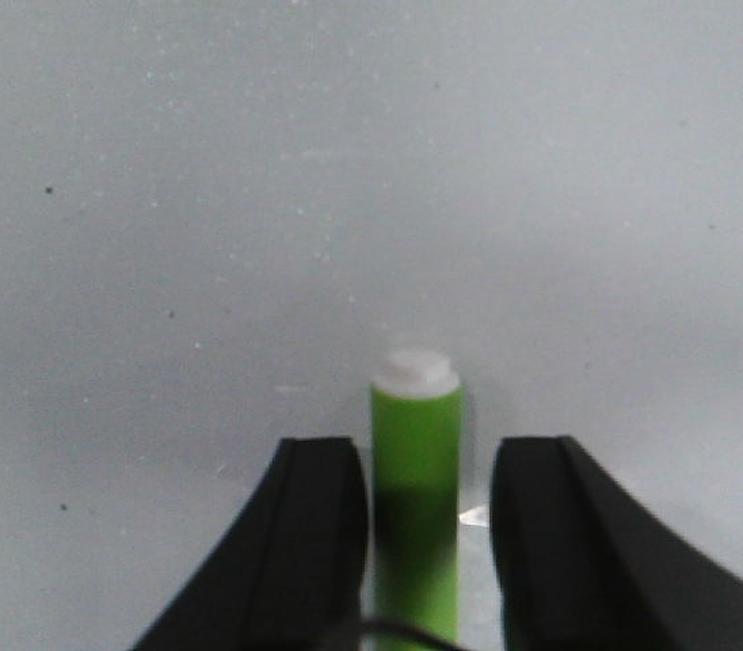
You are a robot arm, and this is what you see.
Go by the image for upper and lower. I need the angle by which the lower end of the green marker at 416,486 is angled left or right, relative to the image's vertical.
1 degree left
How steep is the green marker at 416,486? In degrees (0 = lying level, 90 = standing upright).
2 degrees
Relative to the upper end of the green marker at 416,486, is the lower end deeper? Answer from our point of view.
Yes
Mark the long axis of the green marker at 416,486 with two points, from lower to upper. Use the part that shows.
414,639 and 418,350
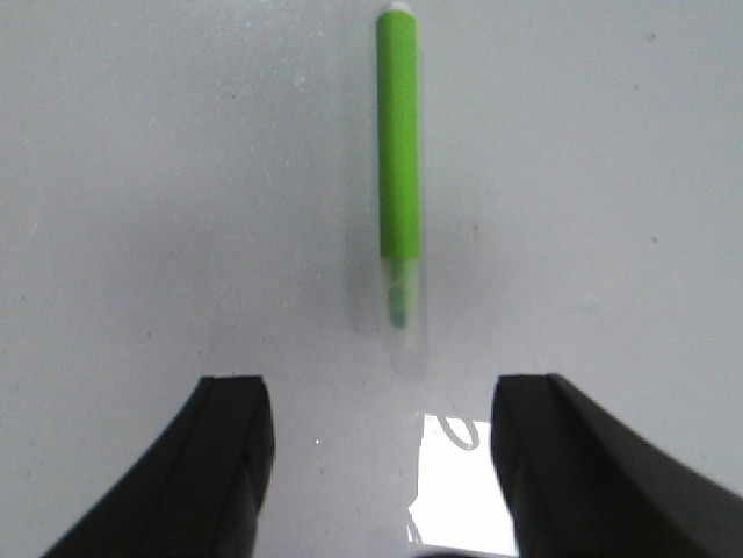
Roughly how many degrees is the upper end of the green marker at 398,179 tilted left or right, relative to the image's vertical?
1 degree left
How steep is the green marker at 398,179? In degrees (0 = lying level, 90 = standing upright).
3 degrees
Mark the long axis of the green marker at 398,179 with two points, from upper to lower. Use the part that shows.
394,1 and 402,341
